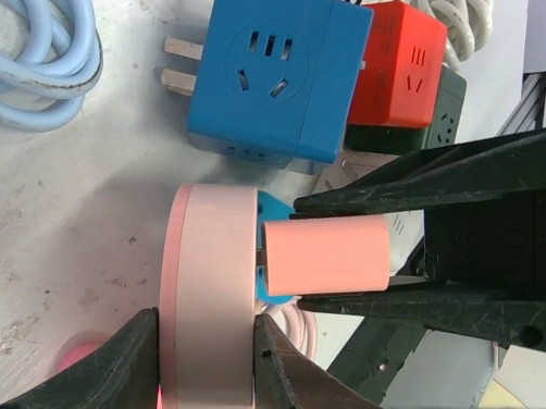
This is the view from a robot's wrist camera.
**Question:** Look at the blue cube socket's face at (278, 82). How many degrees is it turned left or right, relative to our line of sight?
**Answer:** 4 degrees right.

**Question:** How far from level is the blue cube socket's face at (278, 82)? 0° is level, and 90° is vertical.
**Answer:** 49 degrees.

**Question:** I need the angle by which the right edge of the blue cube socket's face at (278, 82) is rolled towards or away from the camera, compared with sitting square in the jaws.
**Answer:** 2 degrees towards the camera.

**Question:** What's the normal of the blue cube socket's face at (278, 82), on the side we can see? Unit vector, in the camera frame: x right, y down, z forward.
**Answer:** [0.07, -0.01, -1.00]

